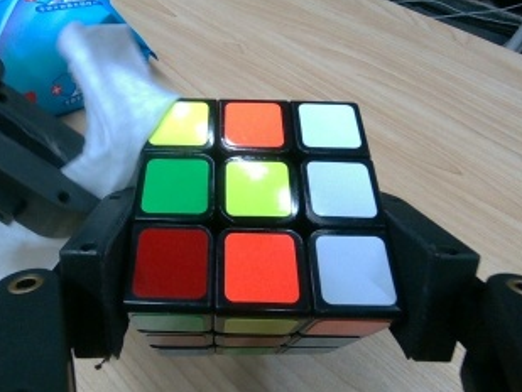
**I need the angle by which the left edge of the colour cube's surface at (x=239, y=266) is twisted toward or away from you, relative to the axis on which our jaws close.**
0°

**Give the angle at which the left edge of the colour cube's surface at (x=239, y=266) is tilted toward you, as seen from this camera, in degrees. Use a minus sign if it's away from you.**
5

